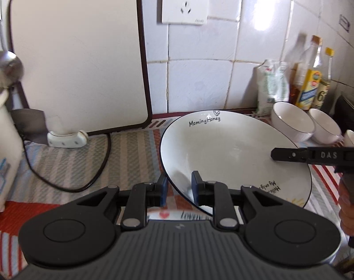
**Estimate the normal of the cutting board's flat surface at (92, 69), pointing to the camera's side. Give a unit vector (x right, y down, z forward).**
x=0.22, y=0.60, z=-0.77

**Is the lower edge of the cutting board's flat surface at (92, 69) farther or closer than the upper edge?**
farther

